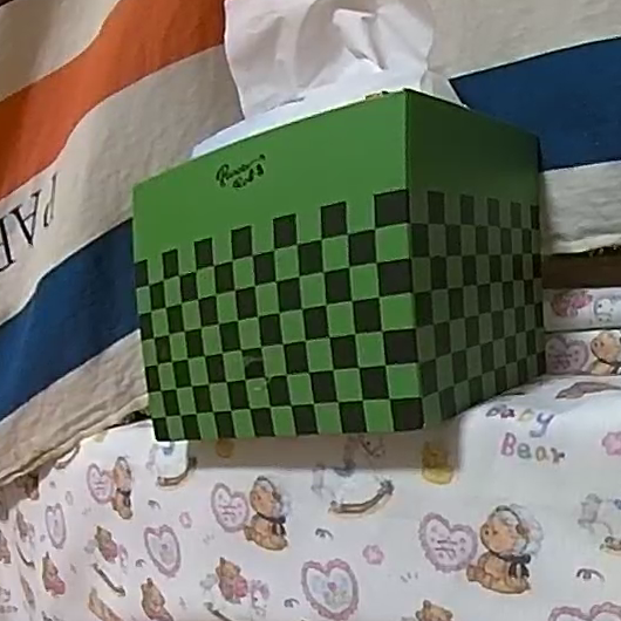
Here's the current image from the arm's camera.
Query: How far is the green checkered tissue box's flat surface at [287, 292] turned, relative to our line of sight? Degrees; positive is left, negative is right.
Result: 41
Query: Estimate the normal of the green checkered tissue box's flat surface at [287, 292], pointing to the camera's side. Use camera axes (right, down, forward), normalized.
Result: [-0.63, 0.10, -0.77]
